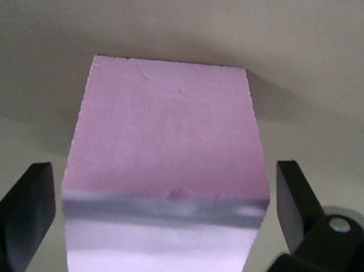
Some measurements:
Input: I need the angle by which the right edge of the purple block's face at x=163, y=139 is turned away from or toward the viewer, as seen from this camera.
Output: Away by 4 degrees
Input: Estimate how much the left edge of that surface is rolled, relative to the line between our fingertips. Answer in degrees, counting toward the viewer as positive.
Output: 6
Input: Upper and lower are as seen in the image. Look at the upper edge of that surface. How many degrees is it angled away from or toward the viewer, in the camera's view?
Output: Away by 40 degrees
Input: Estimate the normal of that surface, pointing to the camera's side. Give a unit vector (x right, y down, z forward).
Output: [0.08, -0.65, -0.75]
